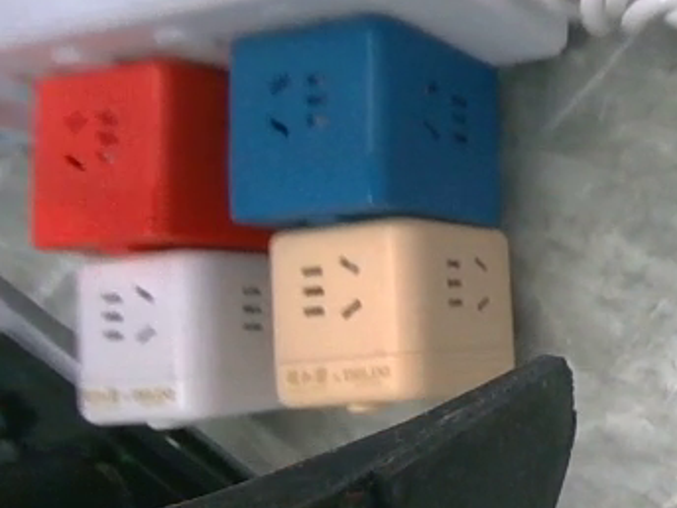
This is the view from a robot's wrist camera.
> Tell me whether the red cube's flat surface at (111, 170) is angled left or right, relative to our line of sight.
Left.
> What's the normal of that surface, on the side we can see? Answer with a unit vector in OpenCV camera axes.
(-0.70, -0.05, -0.71)
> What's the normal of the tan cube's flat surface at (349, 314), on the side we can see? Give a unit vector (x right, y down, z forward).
(-0.69, -0.04, -0.72)
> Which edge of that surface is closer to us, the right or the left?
The right edge.
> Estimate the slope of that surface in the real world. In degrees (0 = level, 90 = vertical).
3 degrees.
